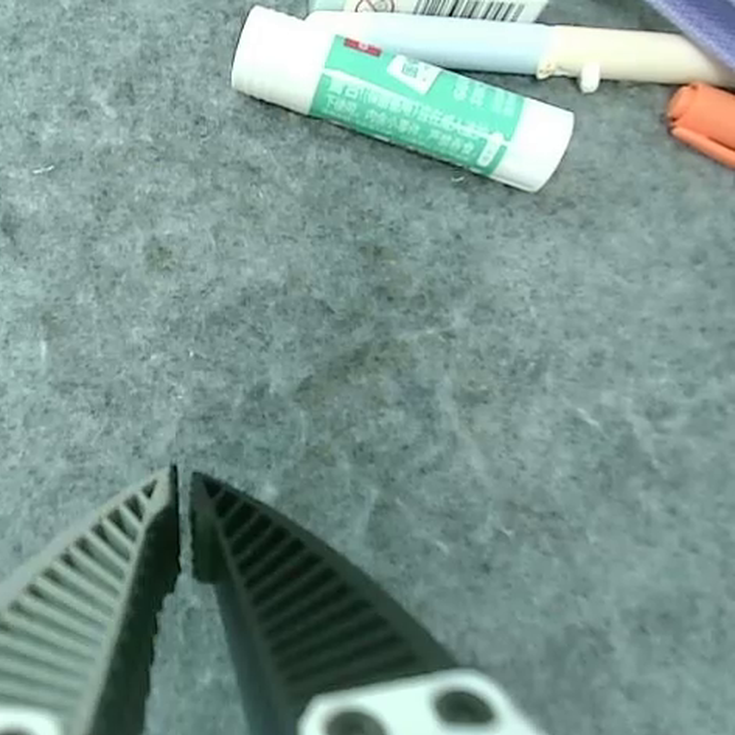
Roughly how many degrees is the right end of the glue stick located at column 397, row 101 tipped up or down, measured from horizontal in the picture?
Down by 20 degrees
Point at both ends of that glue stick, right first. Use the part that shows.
column 561, row 160 and column 239, row 43
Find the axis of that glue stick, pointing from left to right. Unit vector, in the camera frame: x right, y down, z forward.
[0.92, 0.36, 0.13]
